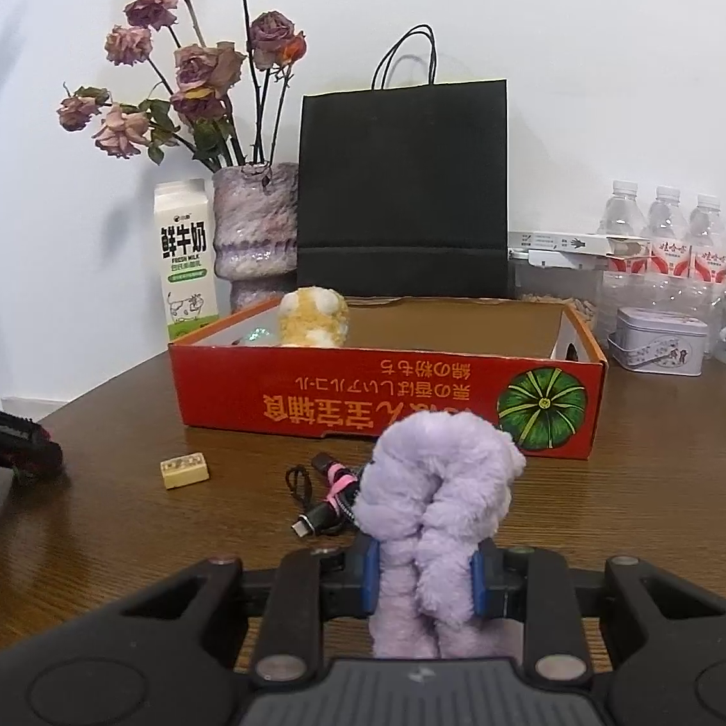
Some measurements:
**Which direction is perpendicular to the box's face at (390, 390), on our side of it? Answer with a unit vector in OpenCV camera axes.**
[-0.29, 0.33, -0.90]

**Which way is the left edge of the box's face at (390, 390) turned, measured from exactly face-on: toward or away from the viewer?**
Away from the viewer.

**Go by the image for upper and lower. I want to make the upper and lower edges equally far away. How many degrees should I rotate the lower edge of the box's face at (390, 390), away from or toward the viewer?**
Turn it toward the viewer by 23°.

